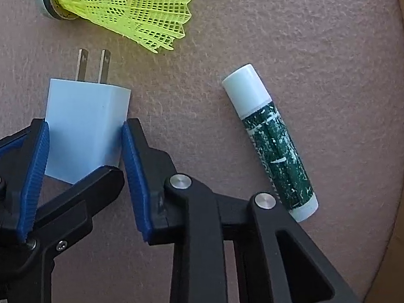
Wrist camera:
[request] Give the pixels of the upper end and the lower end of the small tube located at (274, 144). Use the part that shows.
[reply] (234, 72) and (307, 218)
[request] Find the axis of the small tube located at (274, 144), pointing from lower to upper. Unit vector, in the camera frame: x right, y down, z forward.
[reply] x=-0.47, y=-0.88, z=-0.03
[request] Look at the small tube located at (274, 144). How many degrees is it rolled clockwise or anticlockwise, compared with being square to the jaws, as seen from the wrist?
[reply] 30° anticlockwise
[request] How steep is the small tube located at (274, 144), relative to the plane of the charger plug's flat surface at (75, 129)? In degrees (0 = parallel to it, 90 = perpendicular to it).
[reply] 2°
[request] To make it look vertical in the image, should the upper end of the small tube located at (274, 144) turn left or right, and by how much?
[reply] turn it 26° right
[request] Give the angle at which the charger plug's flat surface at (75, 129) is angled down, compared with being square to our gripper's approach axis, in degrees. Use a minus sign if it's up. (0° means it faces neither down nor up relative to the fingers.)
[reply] -29
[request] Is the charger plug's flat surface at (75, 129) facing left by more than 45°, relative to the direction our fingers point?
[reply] no
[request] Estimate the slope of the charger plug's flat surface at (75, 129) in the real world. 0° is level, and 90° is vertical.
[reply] 2°
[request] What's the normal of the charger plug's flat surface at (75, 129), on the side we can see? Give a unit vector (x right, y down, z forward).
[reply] x=-0.06, y=0.11, z=-0.99
